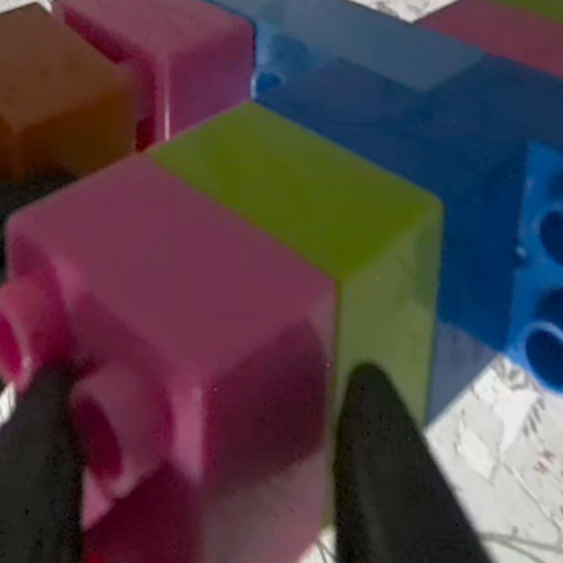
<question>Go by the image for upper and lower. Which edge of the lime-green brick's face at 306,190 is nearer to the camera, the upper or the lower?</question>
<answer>Lower</answer>
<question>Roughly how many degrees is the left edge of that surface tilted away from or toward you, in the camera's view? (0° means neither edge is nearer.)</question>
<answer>7 degrees toward</answer>
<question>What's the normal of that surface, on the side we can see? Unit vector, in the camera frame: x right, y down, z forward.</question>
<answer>x=0.05, y=-0.79, z=-0.62</answer>
